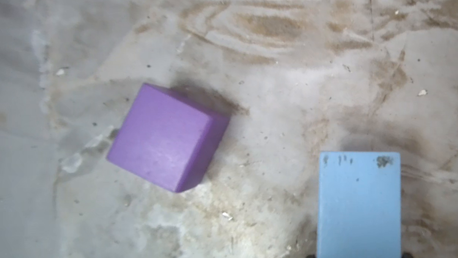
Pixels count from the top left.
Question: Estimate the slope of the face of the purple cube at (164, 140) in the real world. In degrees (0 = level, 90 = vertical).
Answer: 1 degree

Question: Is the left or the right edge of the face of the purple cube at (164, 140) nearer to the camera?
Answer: the right edge

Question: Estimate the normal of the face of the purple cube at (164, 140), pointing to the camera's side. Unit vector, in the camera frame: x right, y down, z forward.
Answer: [-0.37, -0.02, -0.93]

